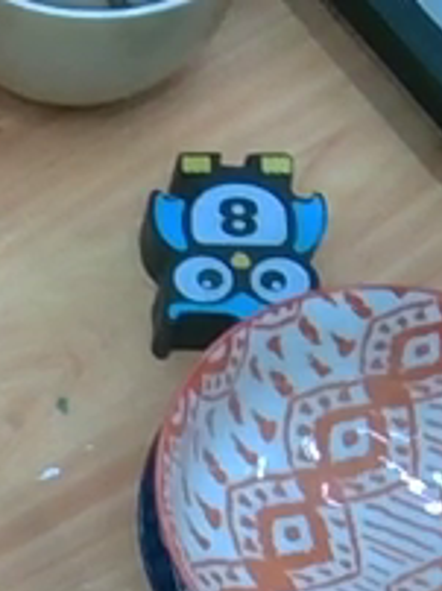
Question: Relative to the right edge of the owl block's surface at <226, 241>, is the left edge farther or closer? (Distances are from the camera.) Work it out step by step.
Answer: Normal (right, down, forward): (0.20, -0.63, -0.75)
Result: closer

